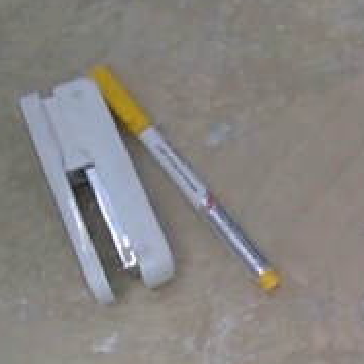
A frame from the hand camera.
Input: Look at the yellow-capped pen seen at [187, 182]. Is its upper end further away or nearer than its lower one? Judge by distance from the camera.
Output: further away
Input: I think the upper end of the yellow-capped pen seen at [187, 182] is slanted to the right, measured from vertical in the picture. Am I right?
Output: nope
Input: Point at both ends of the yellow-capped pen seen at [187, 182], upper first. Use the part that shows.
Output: [93, 69] and [275, 287]
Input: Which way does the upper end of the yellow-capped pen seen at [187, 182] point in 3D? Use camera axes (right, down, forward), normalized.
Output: [-0.61, -0.75, 0.25]
